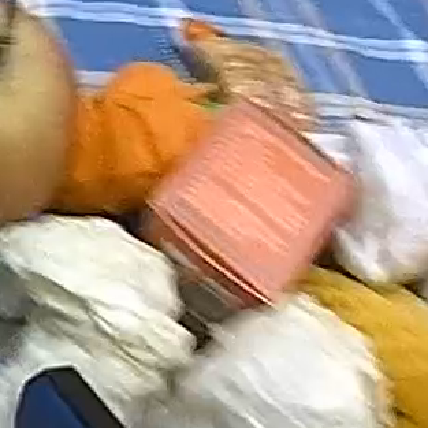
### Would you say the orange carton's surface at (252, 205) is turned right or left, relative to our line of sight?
Right.

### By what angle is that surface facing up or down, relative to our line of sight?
Up by 29 degrees.

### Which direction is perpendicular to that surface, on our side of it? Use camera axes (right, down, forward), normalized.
[0.25, -0.46, -0.85]

